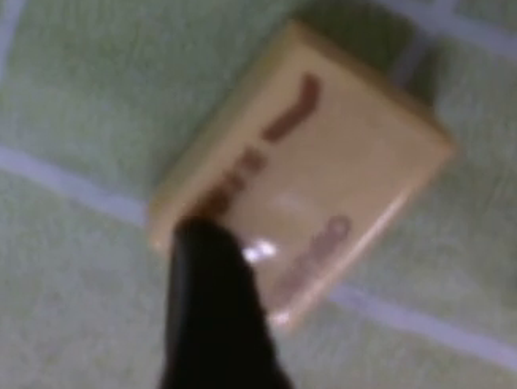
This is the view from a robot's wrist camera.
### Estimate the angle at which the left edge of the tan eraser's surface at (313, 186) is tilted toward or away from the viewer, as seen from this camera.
4° toward the viewer

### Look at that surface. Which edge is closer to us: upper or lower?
the upper edge

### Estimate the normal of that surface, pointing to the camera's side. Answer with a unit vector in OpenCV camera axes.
(0.01, 0.44, -0.90)

